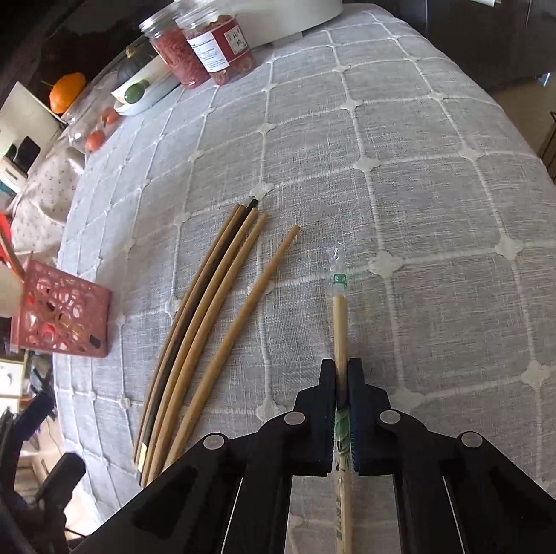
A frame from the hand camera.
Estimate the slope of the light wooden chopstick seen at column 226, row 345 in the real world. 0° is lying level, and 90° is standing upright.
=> 2 degrees
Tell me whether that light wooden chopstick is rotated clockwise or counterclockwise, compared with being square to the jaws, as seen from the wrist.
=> clockwise
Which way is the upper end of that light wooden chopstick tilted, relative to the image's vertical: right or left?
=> right
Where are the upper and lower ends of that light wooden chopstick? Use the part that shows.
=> column 298, row 226 and column 169, row 470
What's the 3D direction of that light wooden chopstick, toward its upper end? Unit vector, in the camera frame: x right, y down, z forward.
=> [0.53, -0.85, 0.06]
